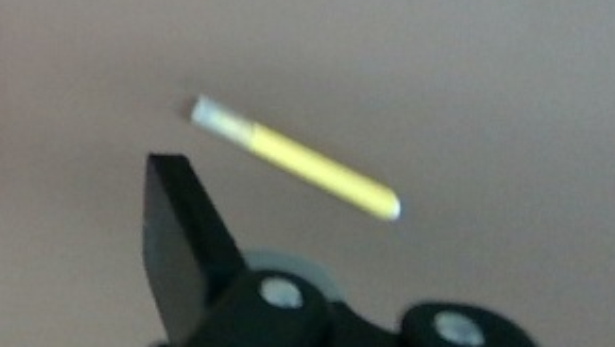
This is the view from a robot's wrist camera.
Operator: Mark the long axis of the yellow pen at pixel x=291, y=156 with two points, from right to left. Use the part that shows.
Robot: x=400, y=211 and x=193, y=107
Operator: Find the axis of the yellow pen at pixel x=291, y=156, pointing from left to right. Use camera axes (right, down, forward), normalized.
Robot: (0.83, 0.38, 0.42)
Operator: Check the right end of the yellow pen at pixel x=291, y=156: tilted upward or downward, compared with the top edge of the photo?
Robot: downward
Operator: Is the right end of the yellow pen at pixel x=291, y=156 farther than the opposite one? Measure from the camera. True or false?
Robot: true
